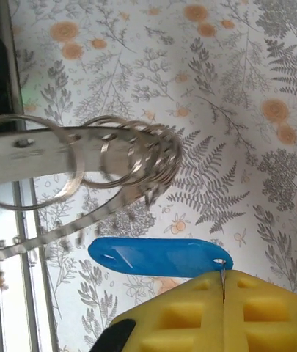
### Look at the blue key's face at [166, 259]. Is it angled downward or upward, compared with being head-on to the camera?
downward

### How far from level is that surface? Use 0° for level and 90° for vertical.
60 degrees

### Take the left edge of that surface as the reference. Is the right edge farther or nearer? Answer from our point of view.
nearer

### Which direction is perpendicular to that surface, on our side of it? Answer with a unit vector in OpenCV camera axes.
[-0.36, 0.58, -0.73]

